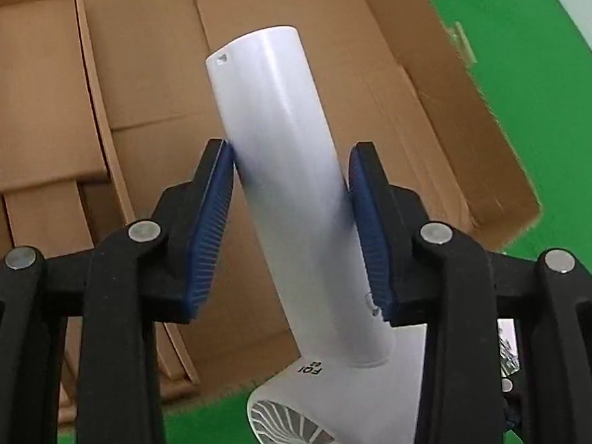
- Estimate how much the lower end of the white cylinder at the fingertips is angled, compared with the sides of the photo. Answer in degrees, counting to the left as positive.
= -16
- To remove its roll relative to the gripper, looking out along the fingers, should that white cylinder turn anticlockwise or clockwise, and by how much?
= turn it clockwise by 18 degrees
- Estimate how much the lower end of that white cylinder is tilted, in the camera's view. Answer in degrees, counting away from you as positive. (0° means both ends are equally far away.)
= 9
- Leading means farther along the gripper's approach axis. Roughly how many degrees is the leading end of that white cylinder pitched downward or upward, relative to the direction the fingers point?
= upward by 59 degrees
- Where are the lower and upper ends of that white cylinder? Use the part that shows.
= (351, 372) and (251, 33)
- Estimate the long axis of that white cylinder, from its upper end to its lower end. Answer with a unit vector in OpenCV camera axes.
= [0.27, 0.95, 0.16]
